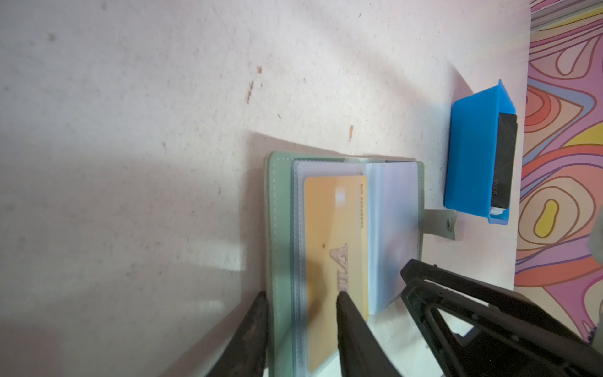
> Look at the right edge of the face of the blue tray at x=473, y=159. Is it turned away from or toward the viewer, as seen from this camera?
toward the viewer
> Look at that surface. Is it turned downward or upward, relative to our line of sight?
upward
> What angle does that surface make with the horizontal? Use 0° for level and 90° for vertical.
77°
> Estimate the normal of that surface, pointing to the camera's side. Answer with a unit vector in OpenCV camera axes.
[-0.91, -0.08, -0.40]
